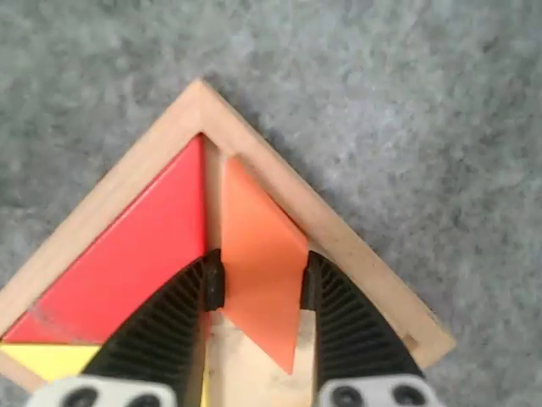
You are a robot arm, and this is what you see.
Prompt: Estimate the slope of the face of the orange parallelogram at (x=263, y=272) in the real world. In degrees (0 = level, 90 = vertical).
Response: 8°.

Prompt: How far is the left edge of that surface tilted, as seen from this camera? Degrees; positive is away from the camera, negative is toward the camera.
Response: 6

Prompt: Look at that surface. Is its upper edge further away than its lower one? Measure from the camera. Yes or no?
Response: No.

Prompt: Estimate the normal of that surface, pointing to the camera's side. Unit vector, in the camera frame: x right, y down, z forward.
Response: x=-0.08, y=0.39, z=-0.92

